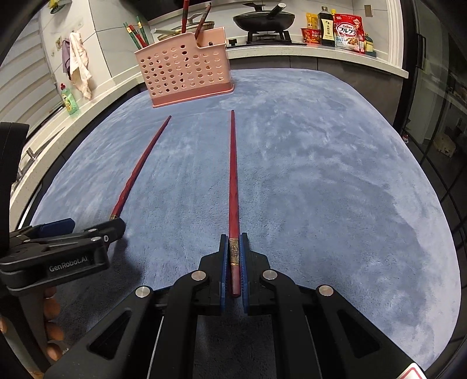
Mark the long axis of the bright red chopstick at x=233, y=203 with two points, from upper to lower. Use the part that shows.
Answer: x=232, y=110 and x=235, y=296
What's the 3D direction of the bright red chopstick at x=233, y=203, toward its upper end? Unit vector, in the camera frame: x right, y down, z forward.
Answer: x=-0.01, y=-0.75, z=0.66
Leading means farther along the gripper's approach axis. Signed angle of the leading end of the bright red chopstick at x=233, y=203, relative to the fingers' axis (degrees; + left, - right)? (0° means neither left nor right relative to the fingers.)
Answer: 1
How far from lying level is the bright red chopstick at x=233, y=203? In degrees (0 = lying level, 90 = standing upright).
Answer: 1 degree.
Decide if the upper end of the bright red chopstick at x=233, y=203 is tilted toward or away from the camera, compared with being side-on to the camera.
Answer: Away.
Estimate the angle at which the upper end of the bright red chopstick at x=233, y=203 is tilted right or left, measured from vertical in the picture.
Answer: 1 degree left.
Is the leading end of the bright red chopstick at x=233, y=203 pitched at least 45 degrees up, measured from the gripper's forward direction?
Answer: Nope.
